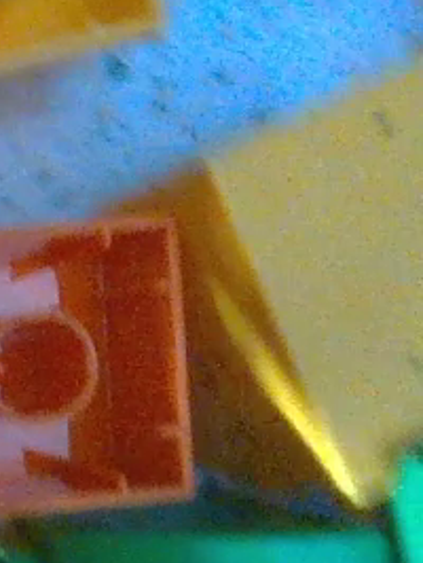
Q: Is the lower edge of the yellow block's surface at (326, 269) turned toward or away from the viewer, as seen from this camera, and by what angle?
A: 7 deg toward
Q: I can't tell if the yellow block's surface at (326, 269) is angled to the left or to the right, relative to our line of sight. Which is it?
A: right
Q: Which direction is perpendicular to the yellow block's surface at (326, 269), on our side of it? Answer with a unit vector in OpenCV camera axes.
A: [0.45, -0.10, -0.89]
